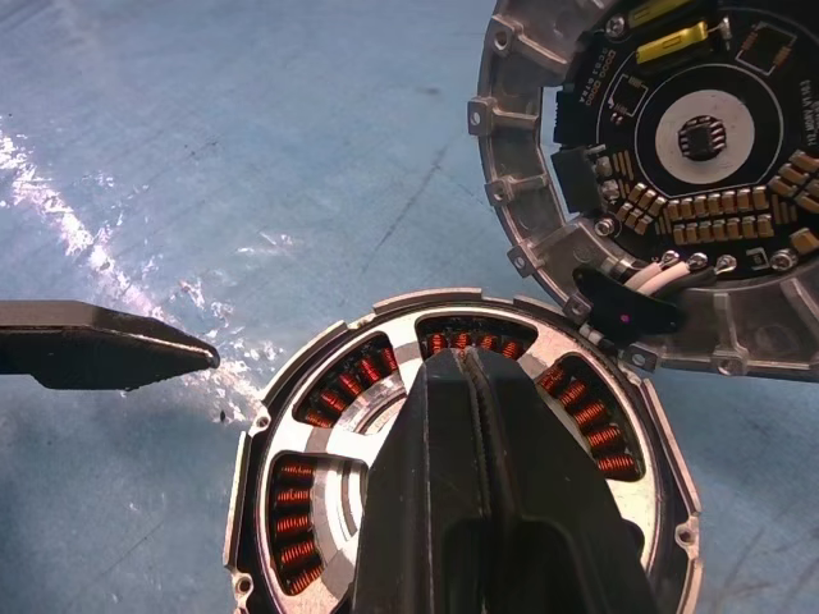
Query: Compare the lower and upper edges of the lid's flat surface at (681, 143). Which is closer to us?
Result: Upper.
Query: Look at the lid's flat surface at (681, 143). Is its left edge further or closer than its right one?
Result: Further.
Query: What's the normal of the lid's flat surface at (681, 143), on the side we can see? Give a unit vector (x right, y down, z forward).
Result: (-0.69, 0.39, -0.62)
